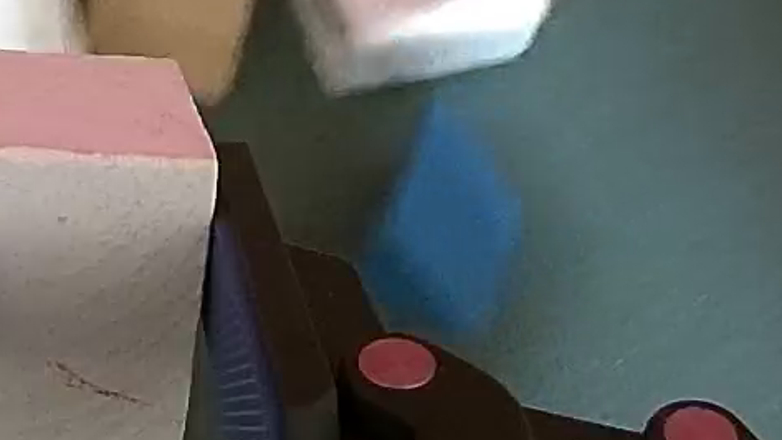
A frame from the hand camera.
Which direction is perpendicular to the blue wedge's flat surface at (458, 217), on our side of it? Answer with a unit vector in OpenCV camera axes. (0.84, 0.00, -0.54)
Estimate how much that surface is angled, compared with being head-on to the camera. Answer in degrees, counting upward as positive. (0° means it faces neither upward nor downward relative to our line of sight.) 1
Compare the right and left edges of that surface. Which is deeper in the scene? right
